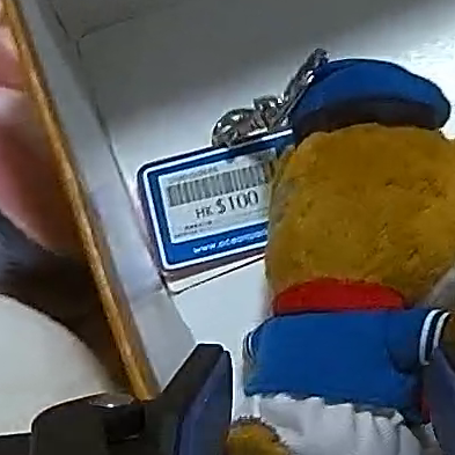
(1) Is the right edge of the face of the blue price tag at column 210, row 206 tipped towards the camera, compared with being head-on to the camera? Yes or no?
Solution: Yes.
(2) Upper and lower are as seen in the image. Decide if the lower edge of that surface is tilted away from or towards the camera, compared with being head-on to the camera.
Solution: Towards.
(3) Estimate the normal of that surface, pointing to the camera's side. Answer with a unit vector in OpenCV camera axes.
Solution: x=-0.17, y=-0.35, z=-0.92
